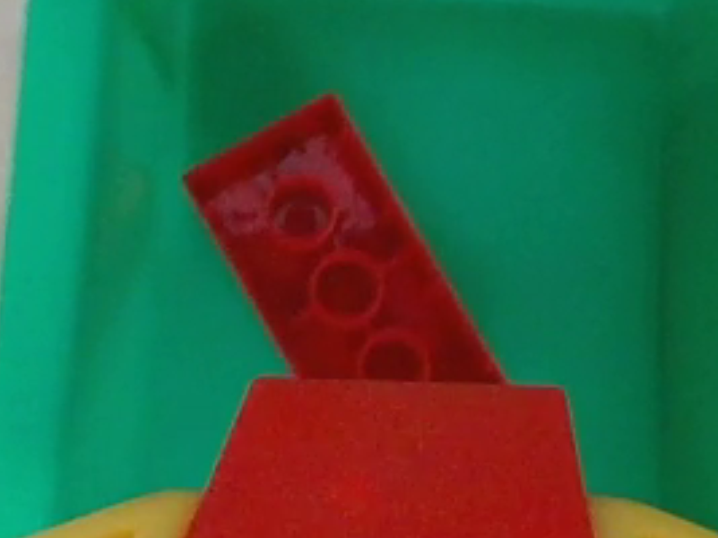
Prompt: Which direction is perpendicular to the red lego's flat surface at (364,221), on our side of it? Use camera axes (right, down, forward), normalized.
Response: [-0.03, -0.07, -1.00]

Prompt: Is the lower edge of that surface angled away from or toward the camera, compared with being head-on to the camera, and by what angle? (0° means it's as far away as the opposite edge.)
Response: toward by 6 deg

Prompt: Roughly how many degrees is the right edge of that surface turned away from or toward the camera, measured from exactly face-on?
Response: toward by 1 deg

